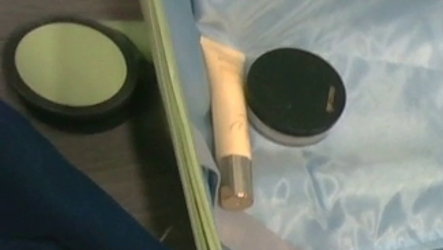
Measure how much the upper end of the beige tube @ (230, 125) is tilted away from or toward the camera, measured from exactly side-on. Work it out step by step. Ends: upper (223, 38); lower (238, 210)
Axis, lower to upper (right, down, forward): (-0.03, -0.82, 0.57)
Result: 35 deg away from the camera.
